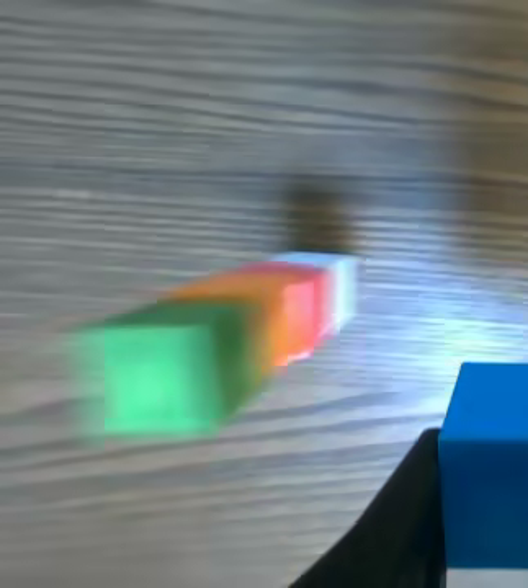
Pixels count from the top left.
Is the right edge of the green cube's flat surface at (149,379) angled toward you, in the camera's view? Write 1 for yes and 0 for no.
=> 1
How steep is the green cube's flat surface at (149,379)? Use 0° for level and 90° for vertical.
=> 5°
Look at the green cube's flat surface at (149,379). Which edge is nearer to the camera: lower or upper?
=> Upper
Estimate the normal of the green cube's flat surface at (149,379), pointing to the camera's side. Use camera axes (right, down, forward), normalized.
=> x=-0.44, y=0.16, z=-0.88
